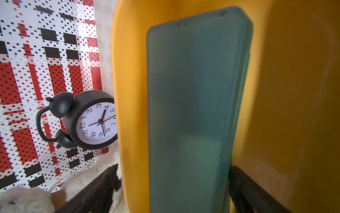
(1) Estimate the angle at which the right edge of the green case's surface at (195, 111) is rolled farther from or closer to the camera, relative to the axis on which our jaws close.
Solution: closer by 35 deg
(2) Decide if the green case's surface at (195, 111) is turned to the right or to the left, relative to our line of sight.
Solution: left
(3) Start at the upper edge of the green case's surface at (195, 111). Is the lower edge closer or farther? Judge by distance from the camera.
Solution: farther
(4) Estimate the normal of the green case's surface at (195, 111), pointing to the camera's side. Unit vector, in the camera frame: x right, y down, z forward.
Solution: (-0.59, 0.21, -0.78)
